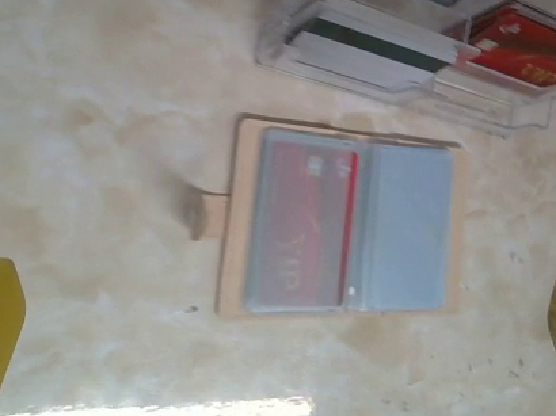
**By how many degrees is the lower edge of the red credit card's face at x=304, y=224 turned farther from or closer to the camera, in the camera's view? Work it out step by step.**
Normal (right, down, forward): [0.36, 0.10, -0.93]
Result: Farther by 8°.

